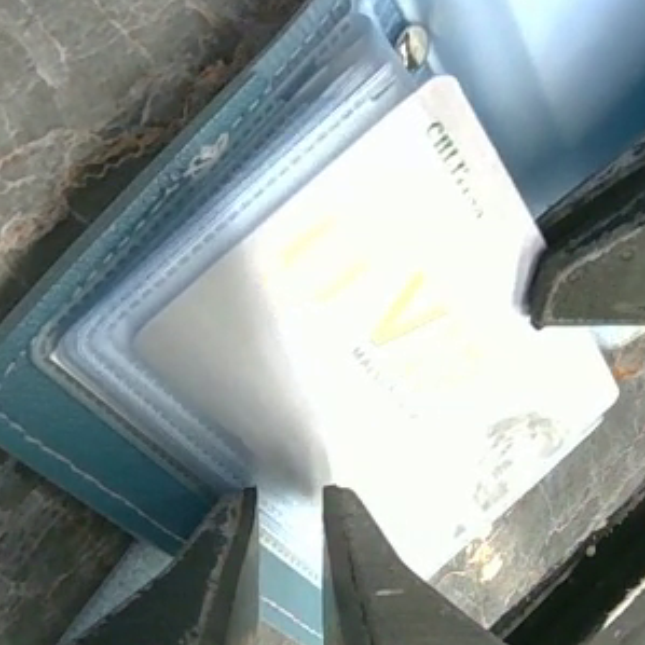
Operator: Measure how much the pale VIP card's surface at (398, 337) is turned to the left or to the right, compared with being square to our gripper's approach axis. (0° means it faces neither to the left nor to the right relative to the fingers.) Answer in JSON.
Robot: {"direction": "right", "degrees": 26}
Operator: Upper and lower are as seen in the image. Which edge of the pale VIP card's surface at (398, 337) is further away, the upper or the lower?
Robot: The lower edge
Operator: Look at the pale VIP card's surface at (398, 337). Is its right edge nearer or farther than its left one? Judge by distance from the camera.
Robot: Farther
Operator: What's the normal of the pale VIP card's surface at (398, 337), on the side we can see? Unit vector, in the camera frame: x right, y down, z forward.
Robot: [0.45, 0.45, -0.77]
